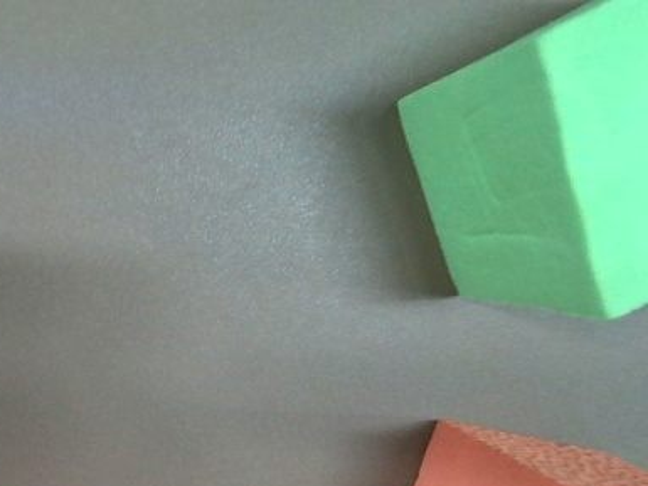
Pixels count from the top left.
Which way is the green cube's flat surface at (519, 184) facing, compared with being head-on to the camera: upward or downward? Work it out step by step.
Normal (right, down, forward): x=-0.87, y=0.38, z=-0.32
Result: Down.

